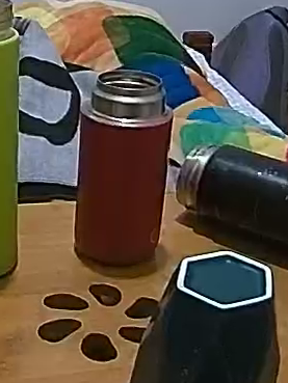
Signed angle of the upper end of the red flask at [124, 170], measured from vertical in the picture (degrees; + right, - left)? 6
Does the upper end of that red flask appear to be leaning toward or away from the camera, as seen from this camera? Toward
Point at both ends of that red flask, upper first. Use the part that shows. [134, 68] and [112, 270]
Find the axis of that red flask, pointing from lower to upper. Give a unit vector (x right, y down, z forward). [0.10, -0.91, -0.41]
